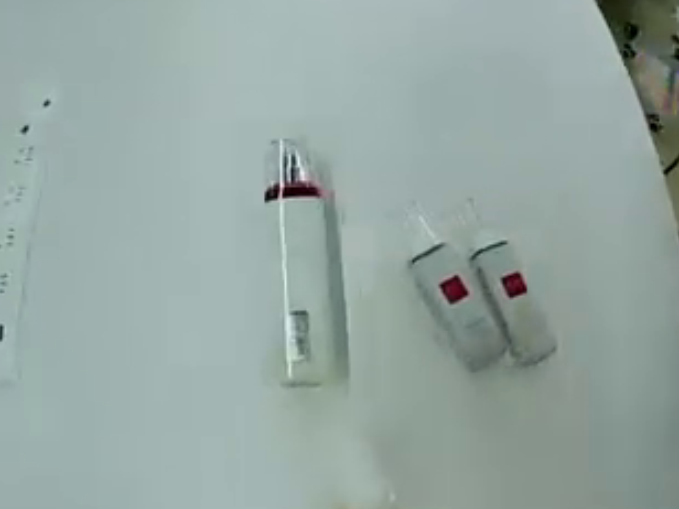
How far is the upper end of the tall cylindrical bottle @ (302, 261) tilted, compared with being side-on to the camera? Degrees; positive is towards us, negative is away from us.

-21

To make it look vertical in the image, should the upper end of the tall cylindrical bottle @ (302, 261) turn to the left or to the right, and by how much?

Turn it 5 deg right

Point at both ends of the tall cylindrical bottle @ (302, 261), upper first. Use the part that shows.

(292, 138) and (314, 384)

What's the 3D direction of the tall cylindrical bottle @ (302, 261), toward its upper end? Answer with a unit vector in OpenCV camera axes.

(-0.11, -0.93, 0.35)

